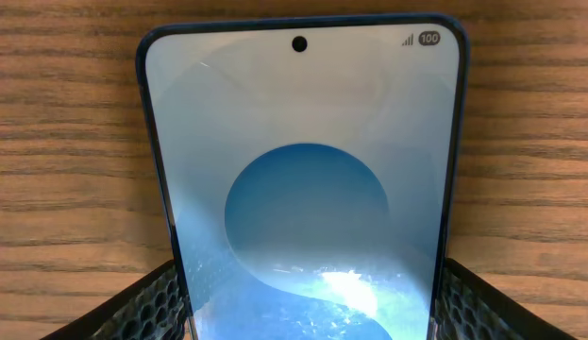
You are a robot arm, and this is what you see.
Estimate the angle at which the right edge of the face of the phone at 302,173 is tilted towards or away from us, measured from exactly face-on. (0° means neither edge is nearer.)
1 degree towards us

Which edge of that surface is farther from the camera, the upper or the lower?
The lower edge

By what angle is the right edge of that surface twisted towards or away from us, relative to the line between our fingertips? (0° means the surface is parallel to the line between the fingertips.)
1 degree towards us

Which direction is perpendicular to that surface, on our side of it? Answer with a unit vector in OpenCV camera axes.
(-0.04, 0.31, -0.95)

